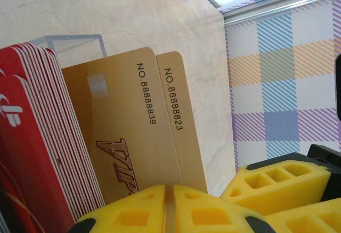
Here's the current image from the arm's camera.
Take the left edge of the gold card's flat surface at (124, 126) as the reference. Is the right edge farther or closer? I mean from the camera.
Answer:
Closer
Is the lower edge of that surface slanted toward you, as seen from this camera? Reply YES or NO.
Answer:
NO
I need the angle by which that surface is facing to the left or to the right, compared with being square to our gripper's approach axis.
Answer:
Left by 20°
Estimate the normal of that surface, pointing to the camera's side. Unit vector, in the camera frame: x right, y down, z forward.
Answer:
(-0.32, 0.27, -0.91)
